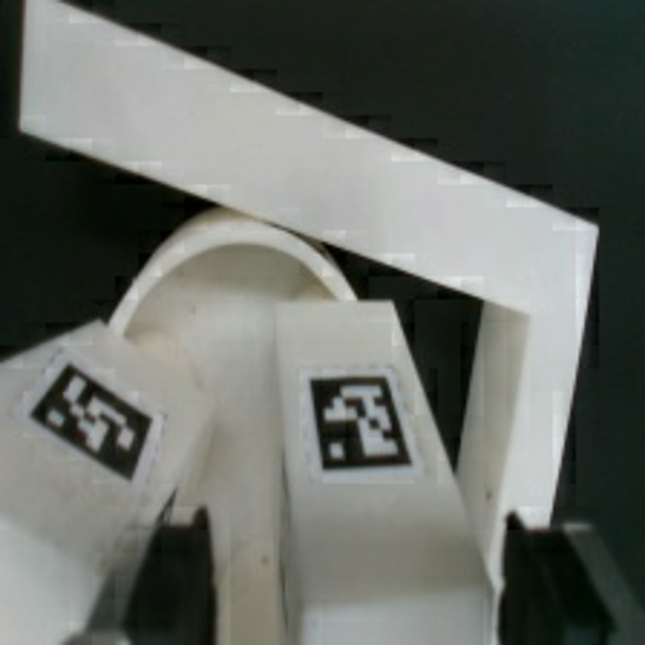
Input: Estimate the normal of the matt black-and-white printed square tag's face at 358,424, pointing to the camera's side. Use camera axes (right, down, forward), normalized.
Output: x=0.10, y=-0.90, z=-0.43
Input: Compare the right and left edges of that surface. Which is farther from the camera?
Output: right
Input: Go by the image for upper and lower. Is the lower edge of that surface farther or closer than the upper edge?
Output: closer
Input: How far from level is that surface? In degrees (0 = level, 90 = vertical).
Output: 76°
